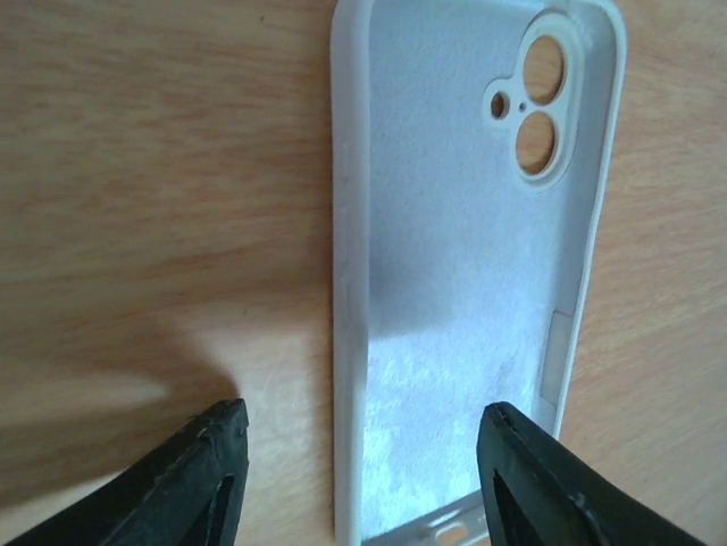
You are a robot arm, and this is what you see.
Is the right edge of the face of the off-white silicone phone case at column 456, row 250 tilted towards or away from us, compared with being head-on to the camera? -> Away.
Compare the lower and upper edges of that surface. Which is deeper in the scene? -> Lower.
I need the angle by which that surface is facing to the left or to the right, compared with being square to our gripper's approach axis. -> Right by 30°.
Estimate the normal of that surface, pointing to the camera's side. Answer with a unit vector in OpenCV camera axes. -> [0.50, 0.29, -0.82]
